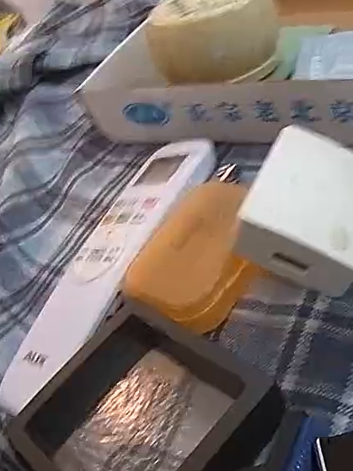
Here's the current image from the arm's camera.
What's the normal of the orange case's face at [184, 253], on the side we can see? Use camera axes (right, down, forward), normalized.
x=-0.41, y=-0.65, z=-0.64
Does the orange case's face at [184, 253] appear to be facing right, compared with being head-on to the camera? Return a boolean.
false
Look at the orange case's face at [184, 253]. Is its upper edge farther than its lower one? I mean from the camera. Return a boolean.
true
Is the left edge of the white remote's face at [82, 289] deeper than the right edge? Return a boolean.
true
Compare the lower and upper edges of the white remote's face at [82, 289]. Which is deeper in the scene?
upper
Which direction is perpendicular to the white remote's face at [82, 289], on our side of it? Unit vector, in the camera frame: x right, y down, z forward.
x=-0.49, y=-0.68, z=-0.55
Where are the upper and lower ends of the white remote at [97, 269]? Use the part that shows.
[202, 135] and [9, 412]
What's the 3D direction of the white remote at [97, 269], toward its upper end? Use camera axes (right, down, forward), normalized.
x=0.53, y=-0.73, z=0.44
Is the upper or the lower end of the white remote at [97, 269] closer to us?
lower
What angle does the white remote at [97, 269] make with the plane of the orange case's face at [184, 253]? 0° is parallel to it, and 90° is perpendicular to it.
1°
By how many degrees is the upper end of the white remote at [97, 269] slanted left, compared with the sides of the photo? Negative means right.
-35
